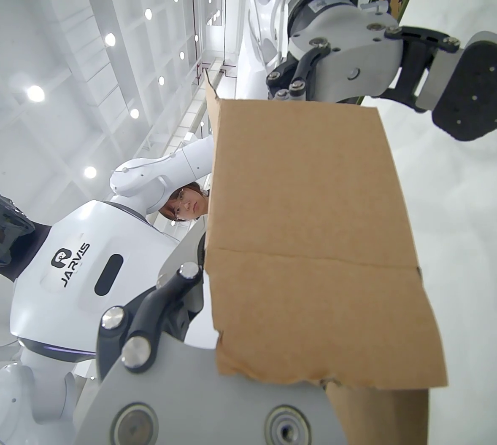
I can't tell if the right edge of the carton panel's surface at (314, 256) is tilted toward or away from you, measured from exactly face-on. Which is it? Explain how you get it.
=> Normal (right, down, forward): [0.13, -0.39, -0.91]
Result: away from me
